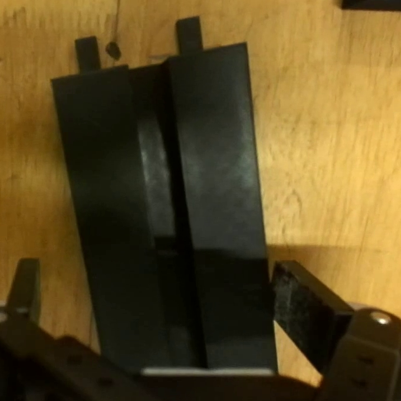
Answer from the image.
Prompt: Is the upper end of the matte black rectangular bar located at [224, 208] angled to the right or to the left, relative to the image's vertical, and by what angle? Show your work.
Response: Ends: upper [207, 49]; lower [240, 369]
Result: Left by 6 degrees

